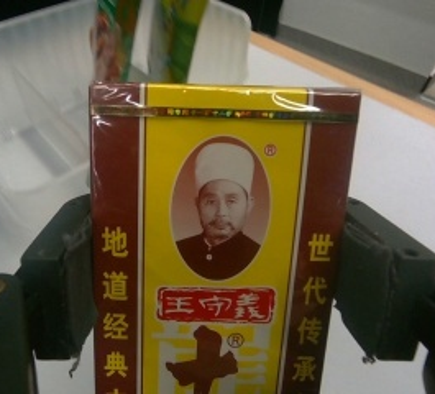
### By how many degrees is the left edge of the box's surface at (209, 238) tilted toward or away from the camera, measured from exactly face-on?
5 deg toward the camera

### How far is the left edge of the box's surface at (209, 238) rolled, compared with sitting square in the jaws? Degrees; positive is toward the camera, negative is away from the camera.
0

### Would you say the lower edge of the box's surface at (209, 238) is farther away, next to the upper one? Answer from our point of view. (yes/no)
yes

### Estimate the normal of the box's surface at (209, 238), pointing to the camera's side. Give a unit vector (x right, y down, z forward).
x=0.10, y=0.21, z=-0.97

